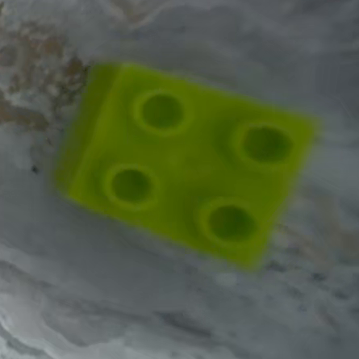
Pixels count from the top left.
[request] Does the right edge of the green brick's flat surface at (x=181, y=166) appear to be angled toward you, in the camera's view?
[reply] No
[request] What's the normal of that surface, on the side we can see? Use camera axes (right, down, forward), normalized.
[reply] [0.26, 0.11, -0.96]
